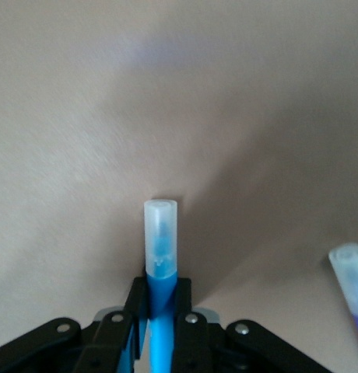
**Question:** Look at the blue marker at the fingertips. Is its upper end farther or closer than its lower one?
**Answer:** Closer.

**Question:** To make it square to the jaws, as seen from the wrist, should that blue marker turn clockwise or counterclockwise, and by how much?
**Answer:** Turn it counterclockwise by 1°.

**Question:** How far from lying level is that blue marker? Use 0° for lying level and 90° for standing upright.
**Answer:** 6°.

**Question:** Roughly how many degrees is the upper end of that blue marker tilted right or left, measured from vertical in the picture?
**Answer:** 0°.

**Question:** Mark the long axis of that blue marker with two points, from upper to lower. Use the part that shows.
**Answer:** (161, 200) and (162, 372)

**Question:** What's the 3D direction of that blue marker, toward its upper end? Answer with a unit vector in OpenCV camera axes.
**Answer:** (0.00, -1.00, -0.10)

